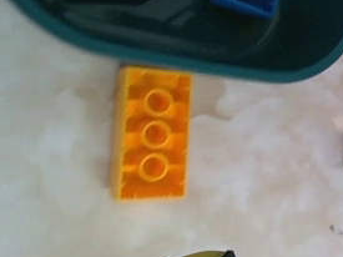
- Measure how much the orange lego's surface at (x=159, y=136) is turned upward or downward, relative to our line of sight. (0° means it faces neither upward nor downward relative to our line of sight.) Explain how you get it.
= Normal (right, down, forward): [0.23, 0.02, -0.97]
Result: Down by 2°.
